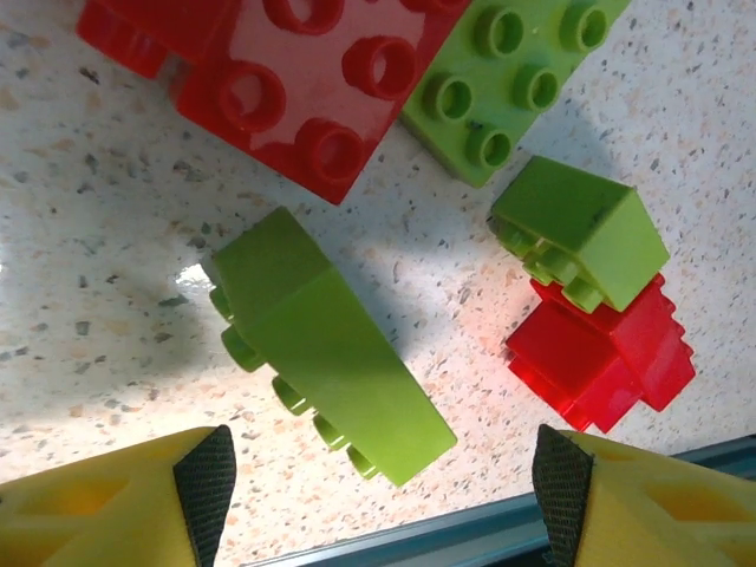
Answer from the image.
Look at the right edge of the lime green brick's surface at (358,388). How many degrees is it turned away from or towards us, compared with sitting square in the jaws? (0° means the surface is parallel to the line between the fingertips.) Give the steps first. Normal (right, down, forward): (0.37, 0.43, -0.82)
Line between the fingertips: (1.00, 0.00, -0.02)
Result: Away by 23 degrees.
